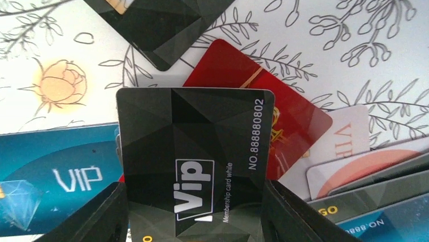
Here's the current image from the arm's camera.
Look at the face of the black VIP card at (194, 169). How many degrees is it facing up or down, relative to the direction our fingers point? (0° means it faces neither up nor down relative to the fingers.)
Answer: 7° up
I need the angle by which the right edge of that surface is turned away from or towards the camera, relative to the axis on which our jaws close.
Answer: 0°
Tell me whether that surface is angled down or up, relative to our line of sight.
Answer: Down
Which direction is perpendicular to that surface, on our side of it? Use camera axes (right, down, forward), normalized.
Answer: x=0.05, y=0.37, z=-0.93
